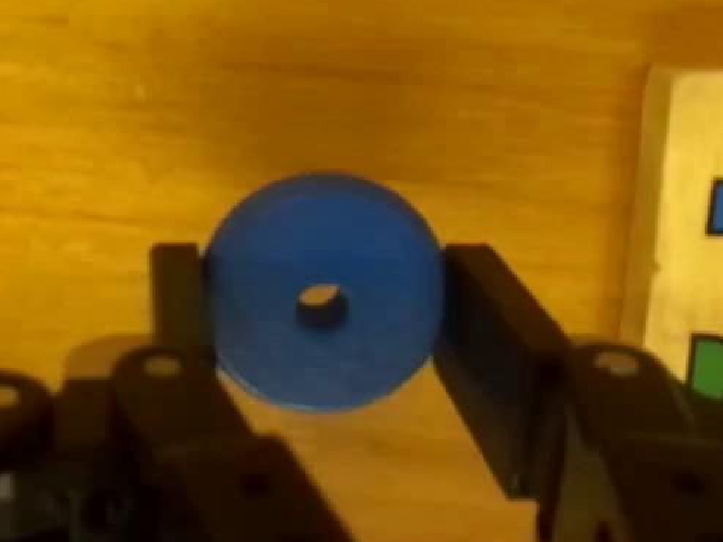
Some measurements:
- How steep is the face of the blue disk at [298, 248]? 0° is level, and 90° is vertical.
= 11°
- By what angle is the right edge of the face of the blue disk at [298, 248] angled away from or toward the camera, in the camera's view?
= 5° away from the camera
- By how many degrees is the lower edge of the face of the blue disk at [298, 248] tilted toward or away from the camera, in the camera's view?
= 6° away from the camera
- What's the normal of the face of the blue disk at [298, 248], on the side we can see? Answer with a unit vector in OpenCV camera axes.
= (0.14, 0.13, -0.98)
